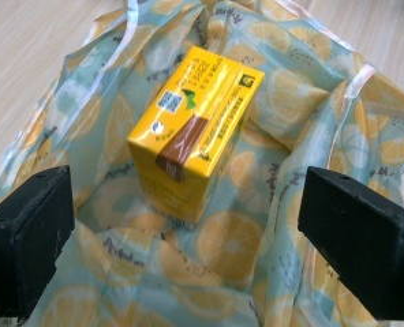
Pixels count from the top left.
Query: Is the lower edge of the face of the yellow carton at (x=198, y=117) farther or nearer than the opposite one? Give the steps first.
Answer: Normal (right, down, forward): [0.09, -0.41, -0.91]
Result: nearer
